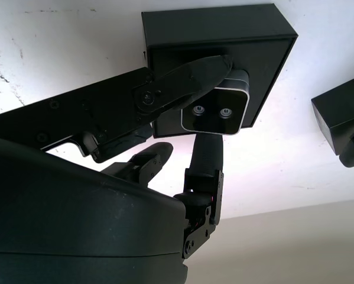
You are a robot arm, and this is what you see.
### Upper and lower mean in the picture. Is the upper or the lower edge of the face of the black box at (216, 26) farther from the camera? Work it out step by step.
Normal (right, down, forward): x=0.03, y=-0.55, z=-0.84
Result: the upper edge

